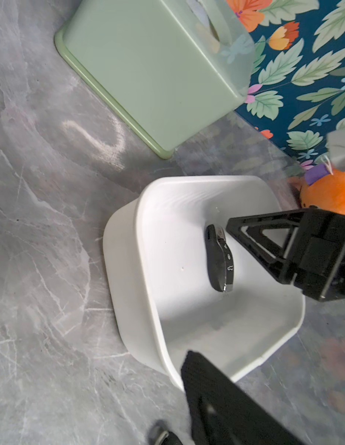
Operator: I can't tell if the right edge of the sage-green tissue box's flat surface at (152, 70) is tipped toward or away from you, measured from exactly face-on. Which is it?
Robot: toward me
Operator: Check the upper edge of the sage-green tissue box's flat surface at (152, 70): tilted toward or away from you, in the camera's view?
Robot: toward me
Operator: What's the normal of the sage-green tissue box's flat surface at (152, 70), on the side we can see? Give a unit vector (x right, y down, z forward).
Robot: [-0.19, 0.77, -0.61]
